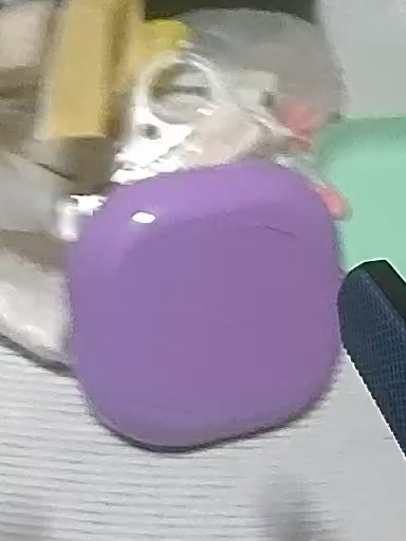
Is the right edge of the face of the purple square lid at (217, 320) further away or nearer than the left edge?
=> Further away
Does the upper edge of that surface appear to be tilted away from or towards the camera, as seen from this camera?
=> Towards
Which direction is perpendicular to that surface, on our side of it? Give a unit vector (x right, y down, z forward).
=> [0.19, 0.19, -0.96]
